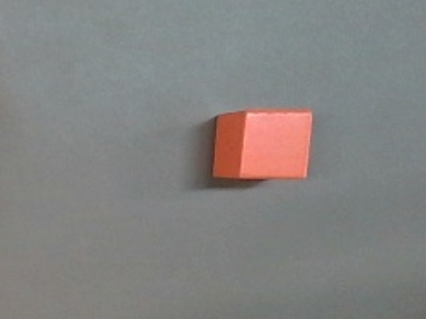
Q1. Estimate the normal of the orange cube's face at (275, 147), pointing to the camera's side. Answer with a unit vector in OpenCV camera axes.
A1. [0.39, -0.04, -0.92]

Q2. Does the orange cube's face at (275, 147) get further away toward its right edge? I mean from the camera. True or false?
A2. true

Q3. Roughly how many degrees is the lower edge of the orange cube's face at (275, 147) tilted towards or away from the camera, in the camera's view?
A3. 3 degrees towards

